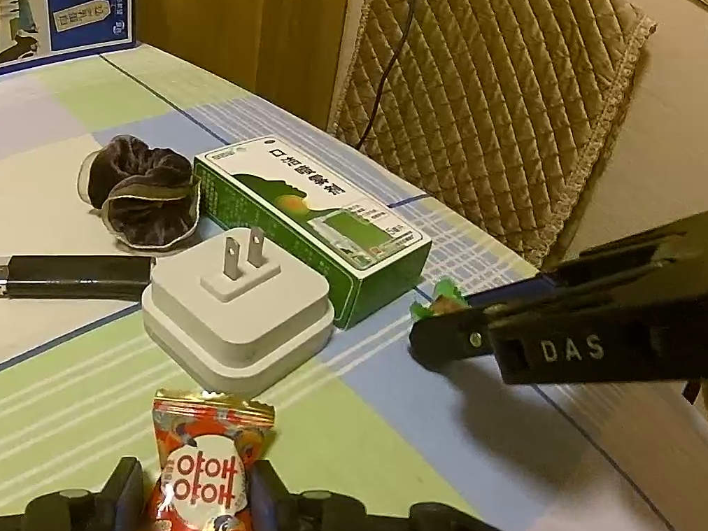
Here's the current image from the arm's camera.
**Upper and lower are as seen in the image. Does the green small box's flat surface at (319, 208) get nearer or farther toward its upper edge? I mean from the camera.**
farther

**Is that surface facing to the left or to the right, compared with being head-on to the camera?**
to the right

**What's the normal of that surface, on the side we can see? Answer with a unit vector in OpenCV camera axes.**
(0.23, -0.75, -0.61)

